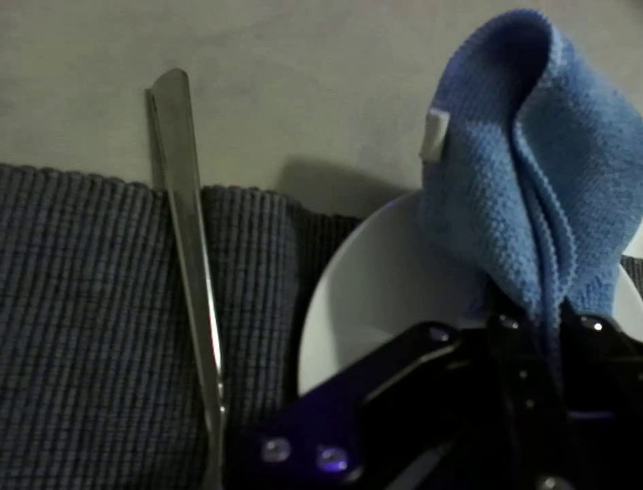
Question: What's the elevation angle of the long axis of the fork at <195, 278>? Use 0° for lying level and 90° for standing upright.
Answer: 2 degrees

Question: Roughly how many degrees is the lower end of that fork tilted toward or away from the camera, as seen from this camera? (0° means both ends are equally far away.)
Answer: 20 degrees toward

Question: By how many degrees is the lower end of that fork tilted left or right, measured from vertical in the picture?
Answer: 9 degrees right

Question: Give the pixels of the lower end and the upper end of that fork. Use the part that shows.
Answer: <226, 488> and <163, 68>

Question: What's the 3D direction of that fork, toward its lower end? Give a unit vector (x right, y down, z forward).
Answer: x=0.20, y=0.93, z=-0.31

